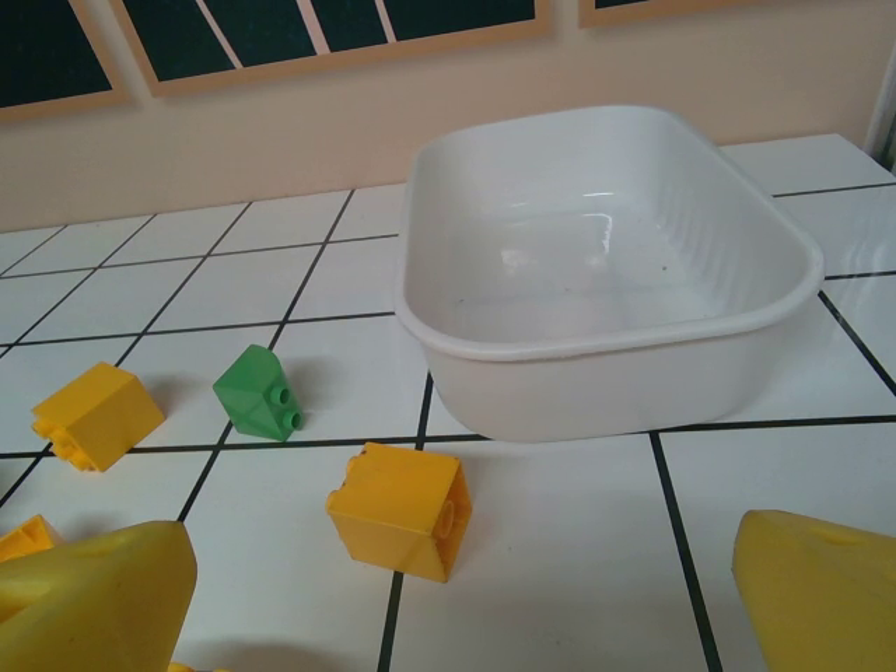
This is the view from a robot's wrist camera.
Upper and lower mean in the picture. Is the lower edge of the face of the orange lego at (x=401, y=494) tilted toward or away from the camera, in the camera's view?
Toward
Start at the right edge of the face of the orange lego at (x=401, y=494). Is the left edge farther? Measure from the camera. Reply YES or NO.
YES
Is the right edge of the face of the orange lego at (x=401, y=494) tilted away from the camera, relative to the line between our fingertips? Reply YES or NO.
NO
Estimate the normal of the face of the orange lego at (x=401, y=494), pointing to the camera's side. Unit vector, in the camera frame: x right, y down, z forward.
x=-0.17, y=-0.75, z=-0.63
